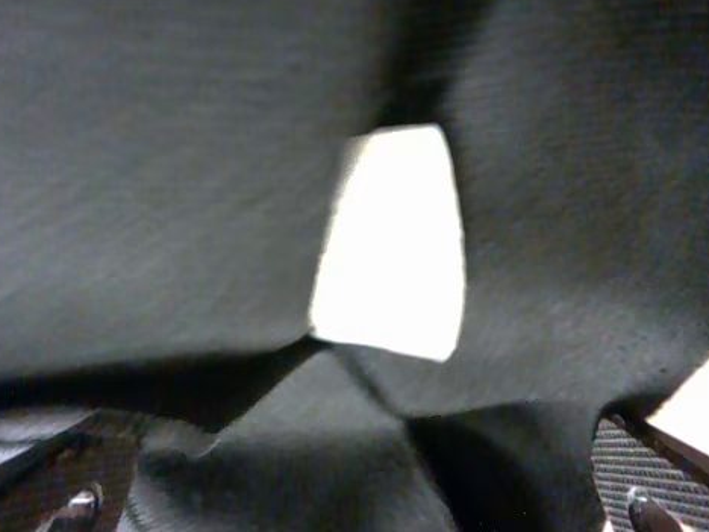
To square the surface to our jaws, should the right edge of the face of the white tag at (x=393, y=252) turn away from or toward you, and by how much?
Turn it 6 deg away from me
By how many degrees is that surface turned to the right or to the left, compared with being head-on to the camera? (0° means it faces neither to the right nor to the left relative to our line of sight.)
4 deg left
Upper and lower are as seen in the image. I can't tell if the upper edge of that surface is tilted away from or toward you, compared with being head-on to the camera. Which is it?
Toward
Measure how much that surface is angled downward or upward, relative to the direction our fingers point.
9 deg down
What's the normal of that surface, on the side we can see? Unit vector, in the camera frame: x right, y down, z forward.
[-0.12, 0.56, -0.82]
